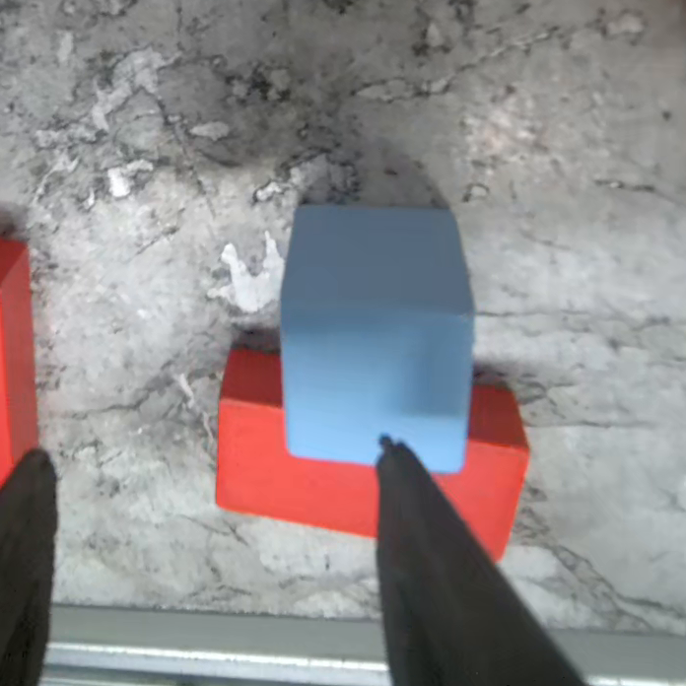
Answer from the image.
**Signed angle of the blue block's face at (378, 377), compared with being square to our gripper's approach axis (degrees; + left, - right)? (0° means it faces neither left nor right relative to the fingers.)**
11

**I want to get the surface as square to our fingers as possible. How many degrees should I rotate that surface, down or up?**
turn it 7° down

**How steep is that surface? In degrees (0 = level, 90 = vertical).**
2°

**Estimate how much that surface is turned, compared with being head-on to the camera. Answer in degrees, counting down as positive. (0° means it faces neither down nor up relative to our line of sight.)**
39

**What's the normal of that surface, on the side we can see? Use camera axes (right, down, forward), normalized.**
x=-0.04, y=0.60, z=-0.80

